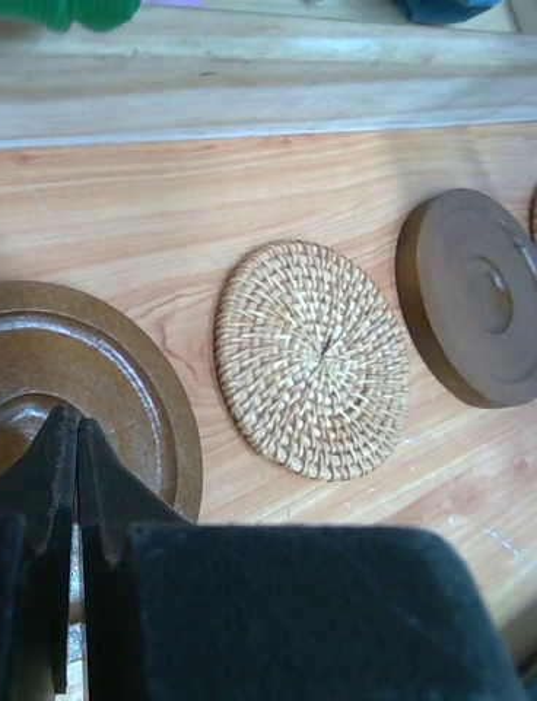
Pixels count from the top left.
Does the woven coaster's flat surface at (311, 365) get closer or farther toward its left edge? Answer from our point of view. closer
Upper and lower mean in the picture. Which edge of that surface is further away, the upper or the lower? the upper edge
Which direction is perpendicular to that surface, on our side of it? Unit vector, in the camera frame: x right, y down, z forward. (0.65, -0.20, -0.73)
